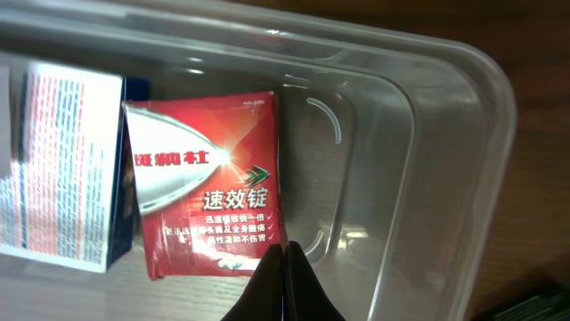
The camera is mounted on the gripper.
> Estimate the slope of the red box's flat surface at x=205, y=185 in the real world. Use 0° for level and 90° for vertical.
4°
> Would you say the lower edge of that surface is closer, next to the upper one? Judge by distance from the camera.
no
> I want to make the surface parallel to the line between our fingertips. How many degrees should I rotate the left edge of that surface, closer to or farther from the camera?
0°
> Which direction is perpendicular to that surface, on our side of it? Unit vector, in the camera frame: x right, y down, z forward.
[-0.01, 0.15, -0.99]
